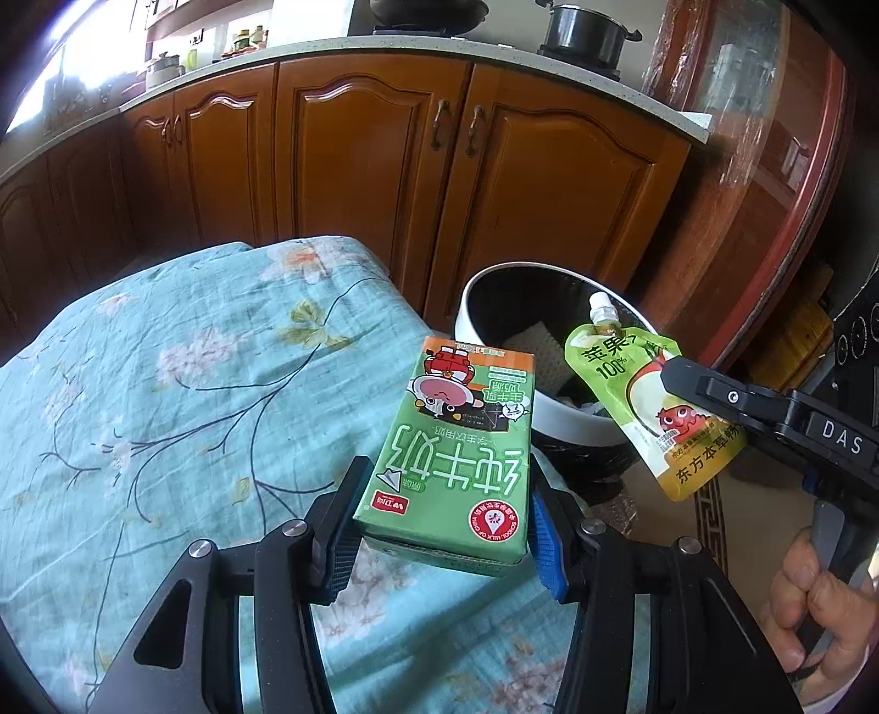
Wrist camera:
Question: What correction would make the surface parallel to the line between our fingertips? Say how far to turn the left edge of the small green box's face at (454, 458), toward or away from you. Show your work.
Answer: Normal (right, down, forward): [0.05, -0.72, -0.69]
Line between the fingertips: [1.00, 0.01, 0.00]
Result: turn it away from me by 3°

